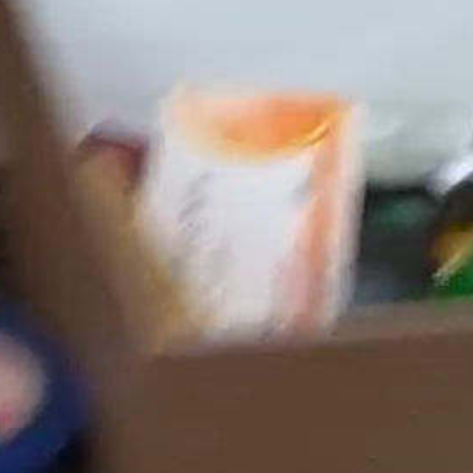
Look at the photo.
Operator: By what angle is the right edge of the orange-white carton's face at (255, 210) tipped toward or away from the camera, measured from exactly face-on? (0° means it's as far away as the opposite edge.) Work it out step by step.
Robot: Normal (right, down, forward): [-0.03, -0.51, -0.86]
Result: 1 degree toward
